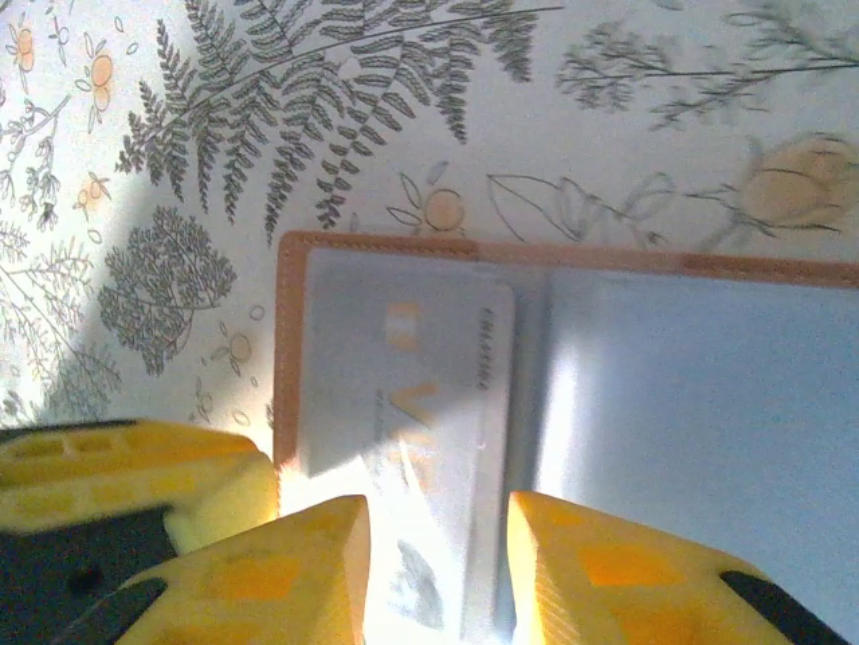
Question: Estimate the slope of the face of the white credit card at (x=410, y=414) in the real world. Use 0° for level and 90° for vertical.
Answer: 1 degree

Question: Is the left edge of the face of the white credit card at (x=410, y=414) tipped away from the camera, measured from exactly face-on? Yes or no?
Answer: Yes

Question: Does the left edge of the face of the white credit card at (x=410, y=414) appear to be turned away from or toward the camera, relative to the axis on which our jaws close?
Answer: Away from the camera

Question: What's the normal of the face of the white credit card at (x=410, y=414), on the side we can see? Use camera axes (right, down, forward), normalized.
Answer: (-0.48, 0.04, -0.87)

